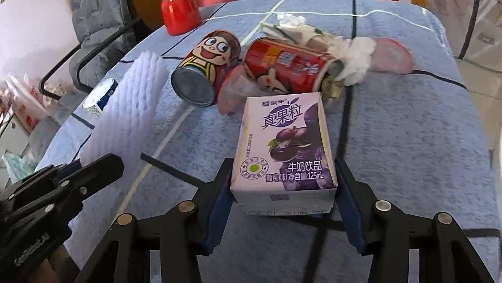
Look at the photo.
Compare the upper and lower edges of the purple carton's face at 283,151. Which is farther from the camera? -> the upper edge
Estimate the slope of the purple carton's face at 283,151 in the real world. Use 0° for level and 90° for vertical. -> 2 deg
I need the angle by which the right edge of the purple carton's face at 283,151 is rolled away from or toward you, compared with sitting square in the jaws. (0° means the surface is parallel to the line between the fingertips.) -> toward me by 8 deg
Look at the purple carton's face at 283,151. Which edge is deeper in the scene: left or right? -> the left edge
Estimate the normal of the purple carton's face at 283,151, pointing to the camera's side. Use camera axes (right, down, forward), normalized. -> x=-0.24, y=-0.64, z=-0.73
